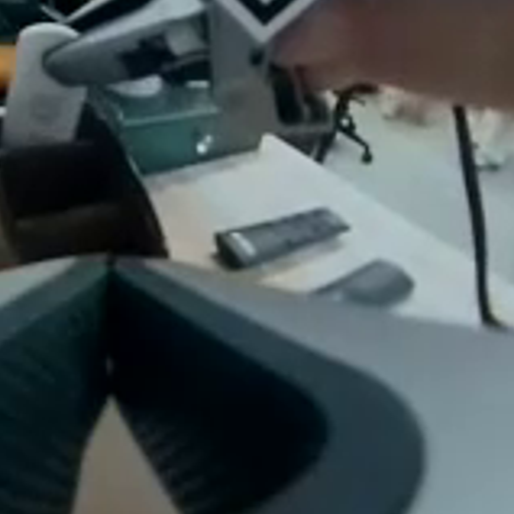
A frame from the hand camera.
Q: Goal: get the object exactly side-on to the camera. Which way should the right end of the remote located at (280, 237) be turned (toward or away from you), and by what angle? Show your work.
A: Ends: right (344, 217); left (217, 254)
Axis, left to right (right, down, forward): x=0.70, y=-0.21, z=0.69
Result: turn it toward me by 47 deg
